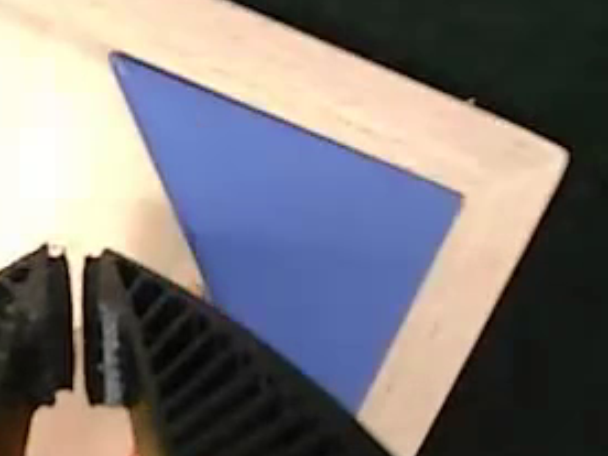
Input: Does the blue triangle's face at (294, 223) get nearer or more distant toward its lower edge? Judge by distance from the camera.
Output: more distant
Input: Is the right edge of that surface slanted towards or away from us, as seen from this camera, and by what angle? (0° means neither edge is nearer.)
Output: away from us by 7°
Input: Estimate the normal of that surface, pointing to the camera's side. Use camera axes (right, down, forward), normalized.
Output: x=0.13, y=0.26, z=-0.96
